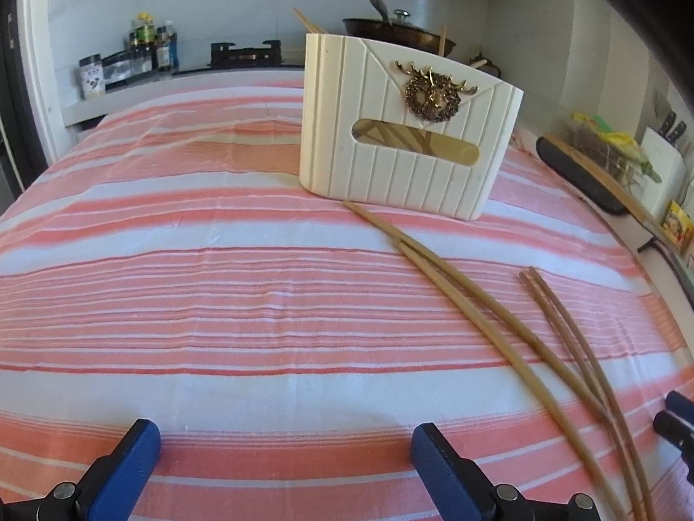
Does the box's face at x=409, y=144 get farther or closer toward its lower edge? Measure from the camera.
Farther.
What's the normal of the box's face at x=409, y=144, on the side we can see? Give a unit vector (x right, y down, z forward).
(0.05, 0.64, -0.77)
